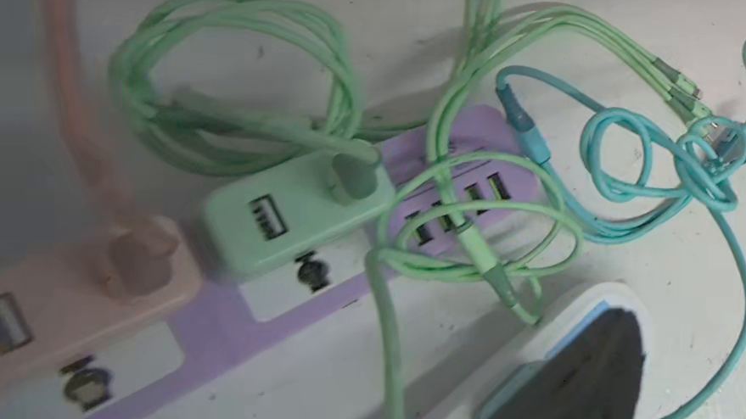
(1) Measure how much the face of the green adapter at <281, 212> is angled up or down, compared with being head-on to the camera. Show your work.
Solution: Normal (right, down, forward): [0.18, -0.07, -0.98]
Result: 5 deg up
